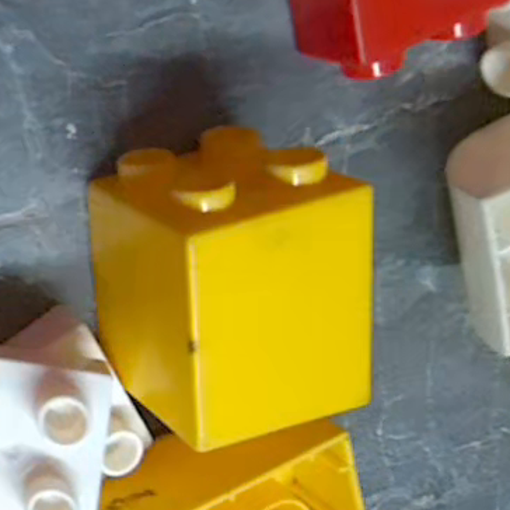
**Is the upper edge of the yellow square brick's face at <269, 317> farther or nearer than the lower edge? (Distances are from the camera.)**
Nearer

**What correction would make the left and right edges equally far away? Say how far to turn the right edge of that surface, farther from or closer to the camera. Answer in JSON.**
{"turn": "closer", "degrees": 39}

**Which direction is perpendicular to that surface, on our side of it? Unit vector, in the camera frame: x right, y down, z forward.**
(0.58, 0.32, -0.75)

